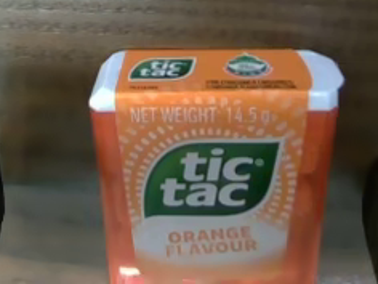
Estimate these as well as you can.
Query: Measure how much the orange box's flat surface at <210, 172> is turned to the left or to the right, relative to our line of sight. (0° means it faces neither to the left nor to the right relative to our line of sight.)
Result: 3° left
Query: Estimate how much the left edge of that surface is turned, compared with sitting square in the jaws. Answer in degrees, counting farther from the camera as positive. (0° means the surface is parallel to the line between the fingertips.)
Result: 2
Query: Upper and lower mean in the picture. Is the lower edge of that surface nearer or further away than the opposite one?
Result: Further away
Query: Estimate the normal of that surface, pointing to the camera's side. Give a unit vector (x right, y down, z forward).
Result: [-0.07, 0.59, -0.80]
